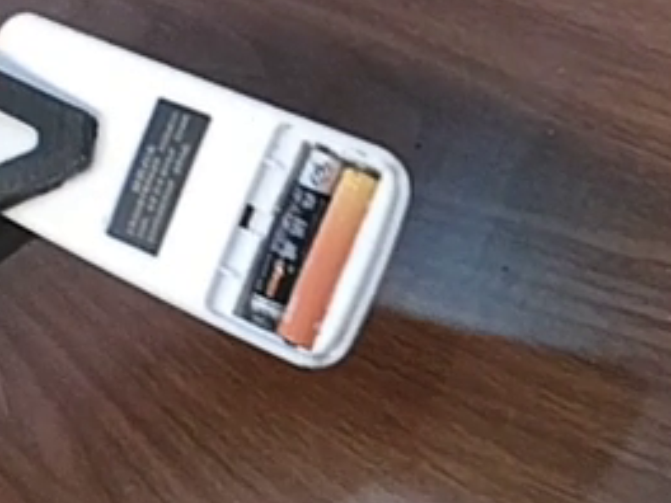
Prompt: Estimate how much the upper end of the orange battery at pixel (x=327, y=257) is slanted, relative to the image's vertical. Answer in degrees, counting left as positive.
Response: -22

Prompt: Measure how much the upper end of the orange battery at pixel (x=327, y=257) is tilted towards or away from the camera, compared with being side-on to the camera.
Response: Away from the camera by 2 degrees

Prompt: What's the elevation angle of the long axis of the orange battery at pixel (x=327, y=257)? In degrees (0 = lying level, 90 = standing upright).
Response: 9 degrees

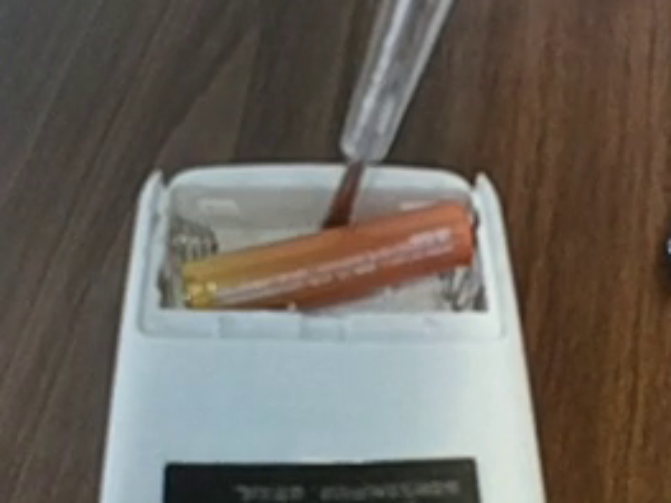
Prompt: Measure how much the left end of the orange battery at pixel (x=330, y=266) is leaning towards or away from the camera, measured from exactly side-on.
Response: Towards the camera by 9 degrees

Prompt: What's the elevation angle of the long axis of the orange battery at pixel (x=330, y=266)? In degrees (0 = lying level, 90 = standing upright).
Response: 26 degrees

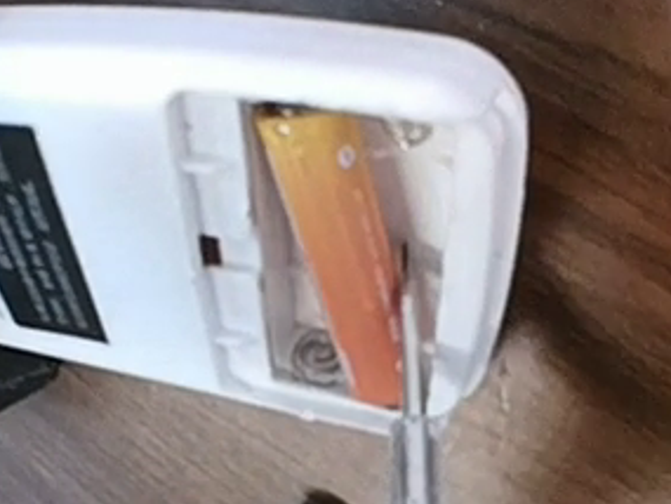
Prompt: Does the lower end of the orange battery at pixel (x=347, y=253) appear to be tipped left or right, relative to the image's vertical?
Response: Right

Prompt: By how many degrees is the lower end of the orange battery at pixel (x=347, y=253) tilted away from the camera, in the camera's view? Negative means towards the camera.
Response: 37

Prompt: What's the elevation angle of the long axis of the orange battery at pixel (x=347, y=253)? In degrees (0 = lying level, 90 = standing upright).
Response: 27 degrees

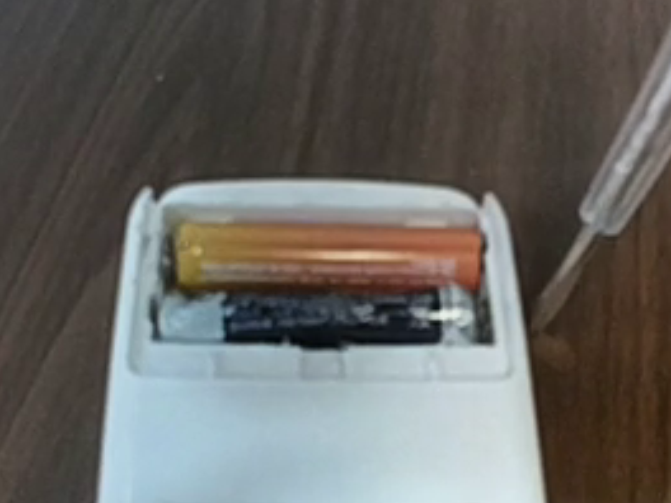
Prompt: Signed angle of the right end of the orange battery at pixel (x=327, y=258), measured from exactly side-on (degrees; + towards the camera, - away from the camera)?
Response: -1

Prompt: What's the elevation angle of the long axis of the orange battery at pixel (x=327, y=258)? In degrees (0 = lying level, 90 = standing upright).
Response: 20 degrees

